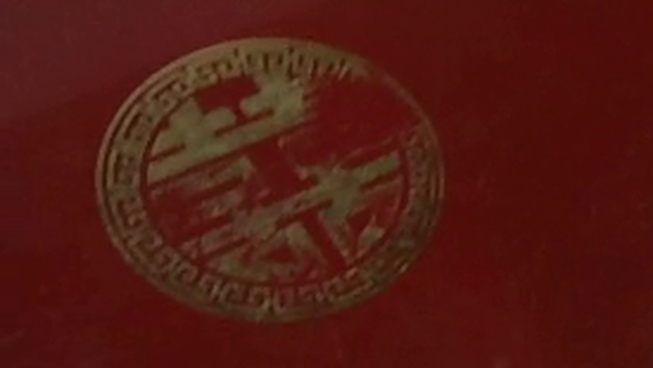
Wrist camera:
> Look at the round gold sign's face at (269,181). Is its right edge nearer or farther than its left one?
nearer
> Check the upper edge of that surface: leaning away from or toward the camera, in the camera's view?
away
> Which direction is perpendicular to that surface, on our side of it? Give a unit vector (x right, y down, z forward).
[-0.15, -0.22, -0.96]
